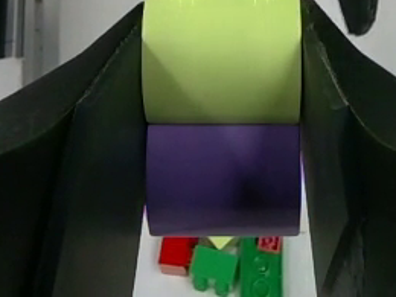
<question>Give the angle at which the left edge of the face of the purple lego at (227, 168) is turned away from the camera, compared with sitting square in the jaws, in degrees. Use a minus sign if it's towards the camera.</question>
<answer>-2</answer>
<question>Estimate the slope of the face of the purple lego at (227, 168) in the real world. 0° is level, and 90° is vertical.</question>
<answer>37°</answer>
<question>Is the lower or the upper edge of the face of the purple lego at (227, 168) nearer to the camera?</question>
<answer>upper</answer>
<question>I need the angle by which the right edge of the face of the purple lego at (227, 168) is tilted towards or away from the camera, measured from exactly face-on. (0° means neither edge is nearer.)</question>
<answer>0°</answer>
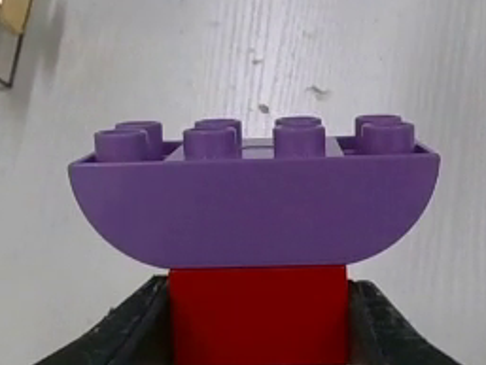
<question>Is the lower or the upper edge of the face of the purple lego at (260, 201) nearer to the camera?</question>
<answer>upper</answer>
